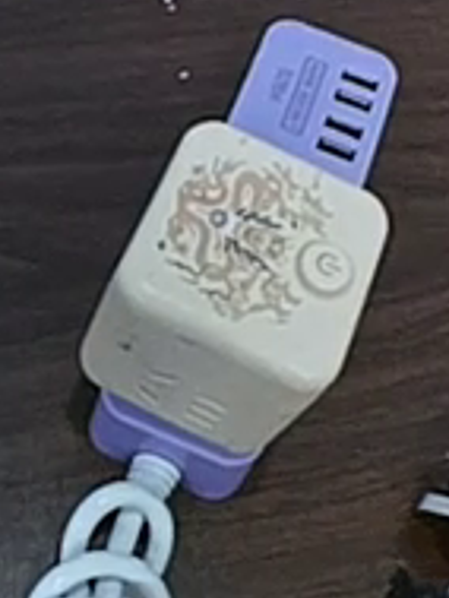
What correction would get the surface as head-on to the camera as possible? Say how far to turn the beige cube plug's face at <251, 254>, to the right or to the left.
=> Turn it 16 deg to the left.
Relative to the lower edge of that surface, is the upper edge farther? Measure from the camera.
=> Yes.
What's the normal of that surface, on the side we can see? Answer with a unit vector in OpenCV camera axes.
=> x=0.24, y=-0.39, z=-0.89
